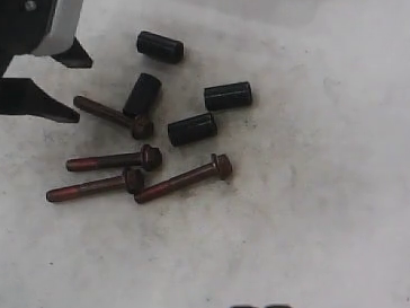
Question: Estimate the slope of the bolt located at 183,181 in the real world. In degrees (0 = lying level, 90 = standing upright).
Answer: 5 degrees.

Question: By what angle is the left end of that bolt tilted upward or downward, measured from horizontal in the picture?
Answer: 21 degrees down.

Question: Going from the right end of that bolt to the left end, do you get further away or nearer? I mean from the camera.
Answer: Further away.

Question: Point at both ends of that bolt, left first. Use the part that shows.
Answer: 135,199 and 230,162

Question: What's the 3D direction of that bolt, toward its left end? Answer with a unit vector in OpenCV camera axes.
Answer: [-0.90, 0.36, 0.23]

